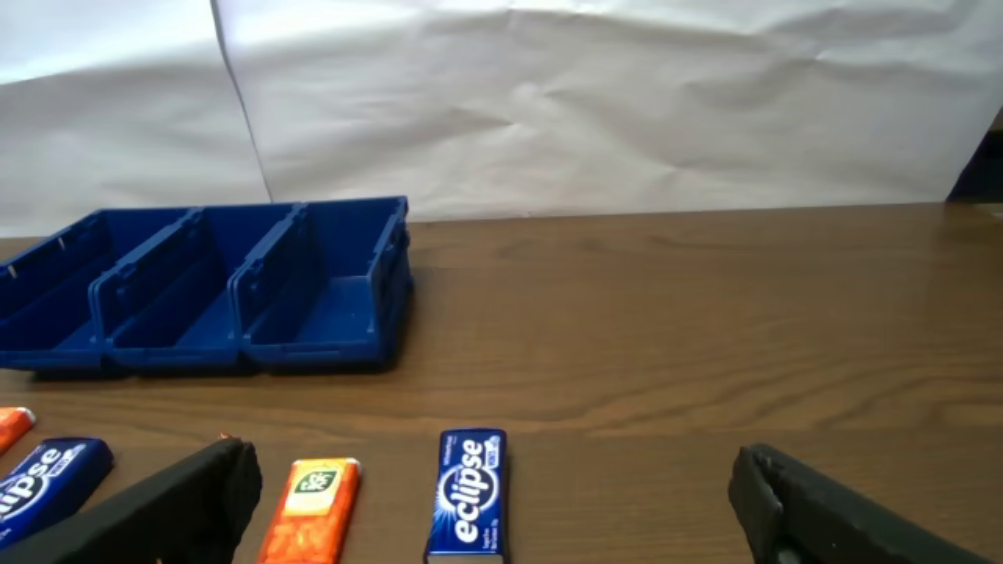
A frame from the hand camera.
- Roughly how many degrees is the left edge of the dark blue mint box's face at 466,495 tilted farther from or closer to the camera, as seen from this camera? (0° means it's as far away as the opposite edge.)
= Farther by 5°.
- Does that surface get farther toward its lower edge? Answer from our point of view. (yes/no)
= No.
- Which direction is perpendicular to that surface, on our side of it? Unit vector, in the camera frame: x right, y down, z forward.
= x=-0.03, y=-0.85, z=-0.52
